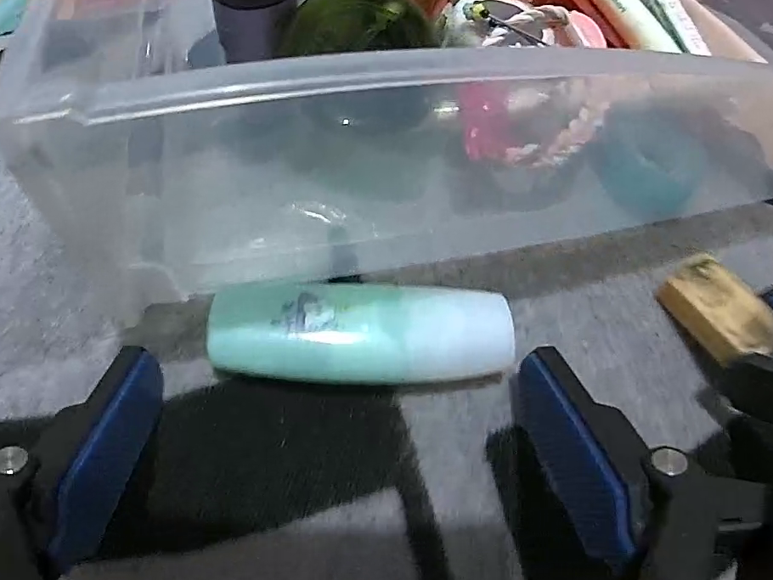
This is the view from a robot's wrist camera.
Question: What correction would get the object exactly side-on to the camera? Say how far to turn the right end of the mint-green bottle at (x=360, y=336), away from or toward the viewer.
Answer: turn it toward the viewer by 5°

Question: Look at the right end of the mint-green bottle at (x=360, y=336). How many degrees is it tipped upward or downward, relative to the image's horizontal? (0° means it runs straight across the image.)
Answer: downward by 1°

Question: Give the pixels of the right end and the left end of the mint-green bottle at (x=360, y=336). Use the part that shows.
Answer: (x=514, y=335) and (x=205, y=330)

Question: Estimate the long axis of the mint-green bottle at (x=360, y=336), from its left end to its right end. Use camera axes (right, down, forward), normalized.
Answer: [0.99, 0.02, 0.13]

